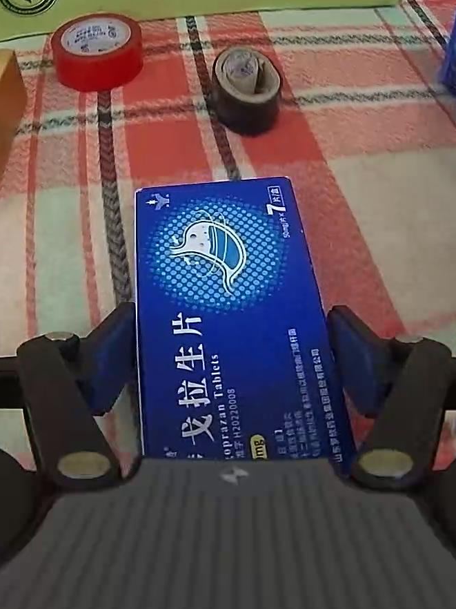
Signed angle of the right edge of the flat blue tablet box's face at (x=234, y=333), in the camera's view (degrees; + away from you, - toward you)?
1
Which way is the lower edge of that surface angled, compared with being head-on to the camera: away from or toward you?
toward
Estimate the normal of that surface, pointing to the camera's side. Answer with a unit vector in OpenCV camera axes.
x=0.00, y=-0.48, z=-0.88
